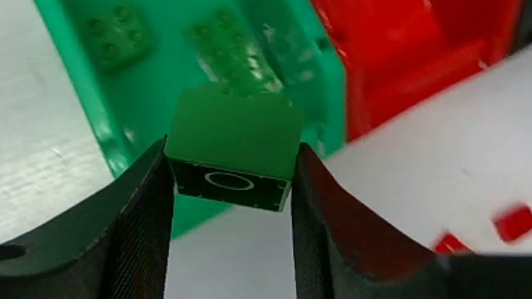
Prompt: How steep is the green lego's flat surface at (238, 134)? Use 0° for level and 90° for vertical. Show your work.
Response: Normal (right, down, forward): (-0.04, -0.25, -0.97)
Up: (0.21, -0.05, -0.98)
Result: 18 deg

